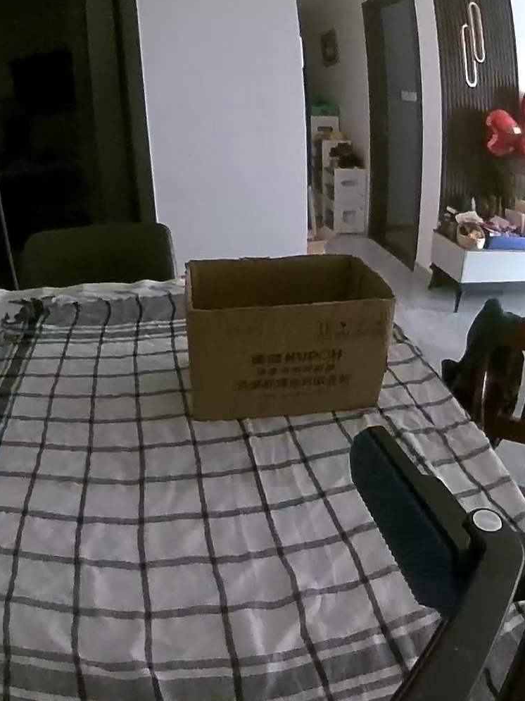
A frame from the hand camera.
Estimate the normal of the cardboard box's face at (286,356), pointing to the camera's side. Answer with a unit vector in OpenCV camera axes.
(0.13, 0.54, -0.84)
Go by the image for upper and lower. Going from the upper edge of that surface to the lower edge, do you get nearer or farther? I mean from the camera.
Farther
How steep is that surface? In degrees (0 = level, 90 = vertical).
88 deg
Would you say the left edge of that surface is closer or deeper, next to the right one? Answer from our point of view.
Closer
